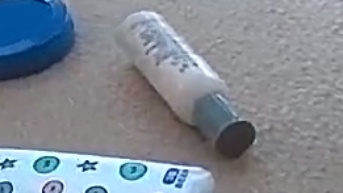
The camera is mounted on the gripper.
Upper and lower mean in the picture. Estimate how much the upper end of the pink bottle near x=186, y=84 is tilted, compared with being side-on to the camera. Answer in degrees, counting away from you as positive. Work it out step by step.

Ends: upper x=128, y=16; lower x=242, y=154
Axis, lower to upper (right, down, forward): x=-0.44, y=-0.59, z=0.67
Result: 43

